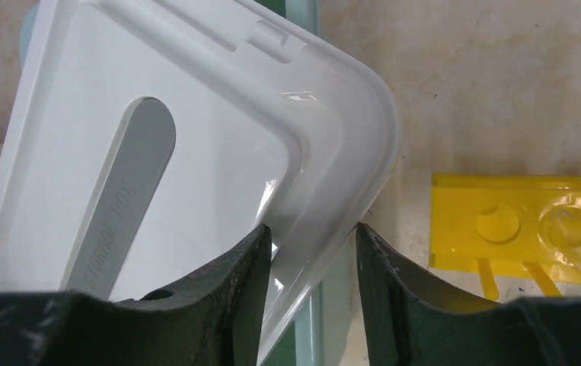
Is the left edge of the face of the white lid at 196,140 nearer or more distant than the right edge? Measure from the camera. More distant
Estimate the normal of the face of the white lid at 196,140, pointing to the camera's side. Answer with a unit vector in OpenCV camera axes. [-0.38, 0.06, -0.92]
